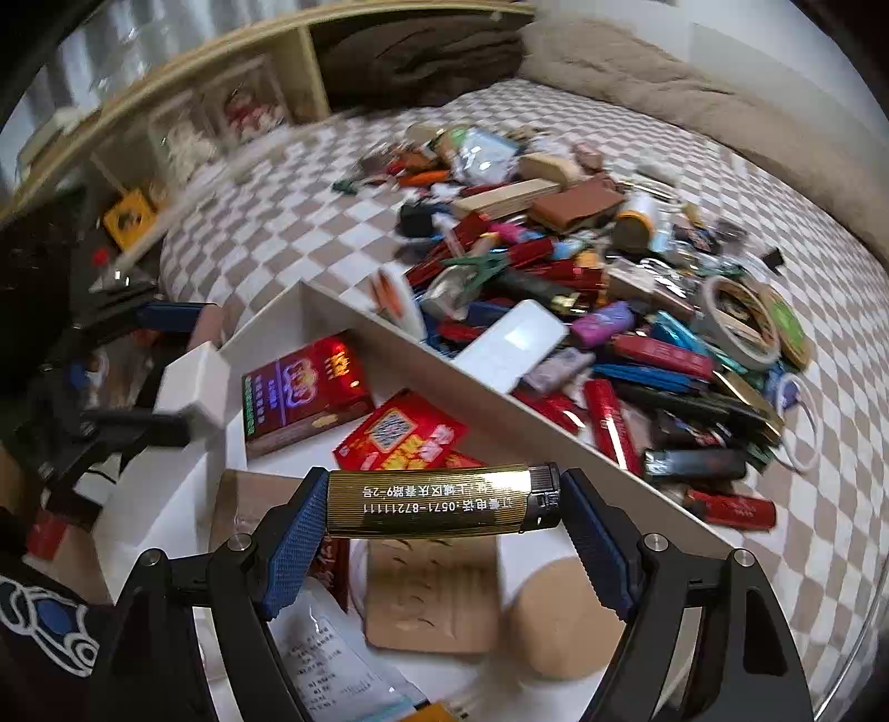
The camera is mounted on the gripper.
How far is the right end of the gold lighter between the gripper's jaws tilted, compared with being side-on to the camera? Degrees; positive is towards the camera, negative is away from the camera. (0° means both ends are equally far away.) -1
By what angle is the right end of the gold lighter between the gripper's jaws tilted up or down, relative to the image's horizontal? 3 degrees up
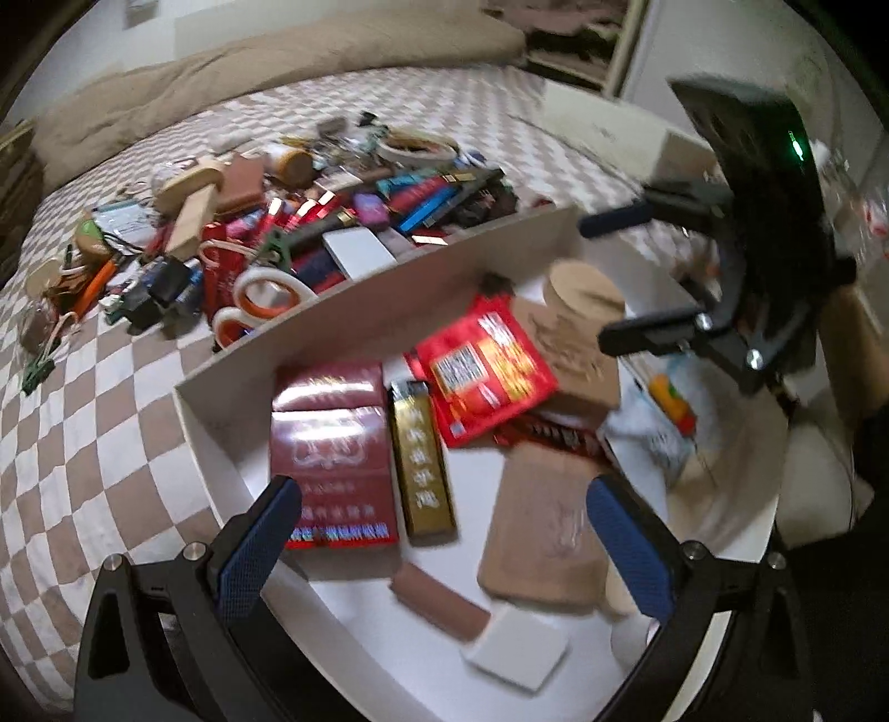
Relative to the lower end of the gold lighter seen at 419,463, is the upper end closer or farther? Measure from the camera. farther
